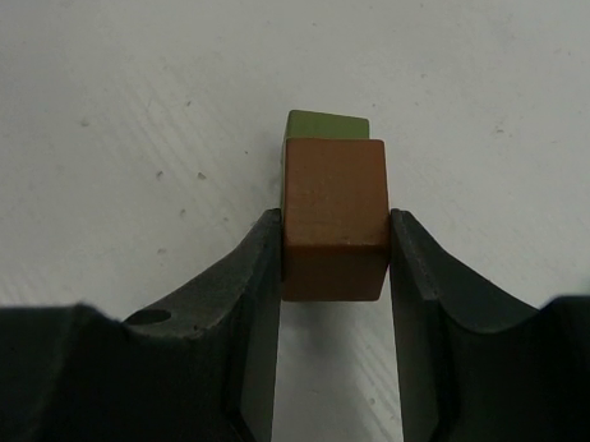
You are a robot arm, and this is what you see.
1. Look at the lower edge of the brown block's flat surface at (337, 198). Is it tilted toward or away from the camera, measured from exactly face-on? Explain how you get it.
Normal (right, down, forward): (0.07, -0.43, -0.90)
Result: toward
